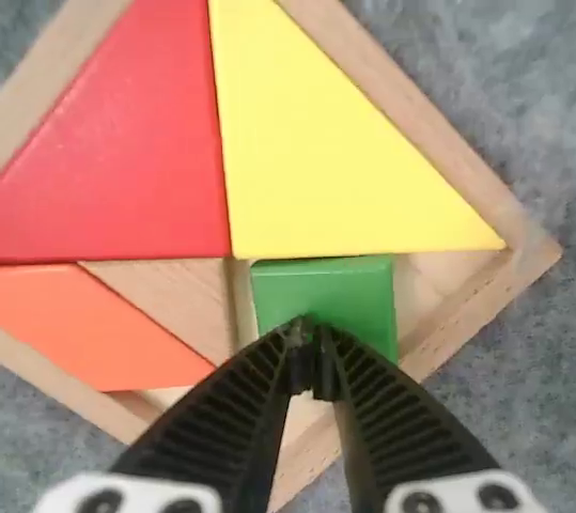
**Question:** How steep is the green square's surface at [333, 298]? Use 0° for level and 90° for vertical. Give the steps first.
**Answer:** Normal (right, down, forward): [-0.10, 0.33, -0.94]
Up: [0.01, 0.36, -0.93]
Result: 7°

